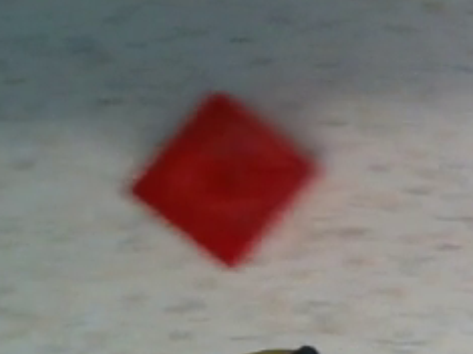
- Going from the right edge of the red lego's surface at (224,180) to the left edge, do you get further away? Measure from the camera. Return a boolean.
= True
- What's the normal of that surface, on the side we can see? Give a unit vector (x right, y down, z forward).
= [-0.23, 0.03, -0.97]
